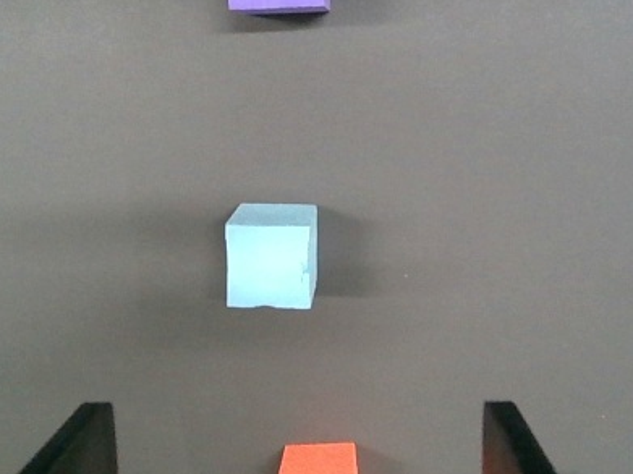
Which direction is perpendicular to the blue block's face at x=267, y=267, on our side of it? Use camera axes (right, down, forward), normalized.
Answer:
x=-0.08, y=0.24, z=-0.97
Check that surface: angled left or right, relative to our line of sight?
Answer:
Left.
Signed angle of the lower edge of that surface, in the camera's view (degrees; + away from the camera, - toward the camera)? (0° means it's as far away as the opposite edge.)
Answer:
17
